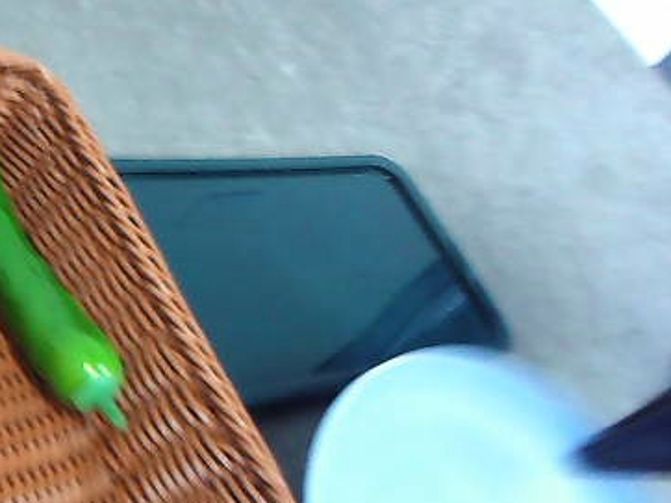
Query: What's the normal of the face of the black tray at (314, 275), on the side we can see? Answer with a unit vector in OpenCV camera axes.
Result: (0.55, -0.63, -0.55)
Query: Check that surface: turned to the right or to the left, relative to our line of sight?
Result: Right
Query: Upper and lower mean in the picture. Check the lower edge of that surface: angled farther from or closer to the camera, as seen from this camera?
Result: Closer
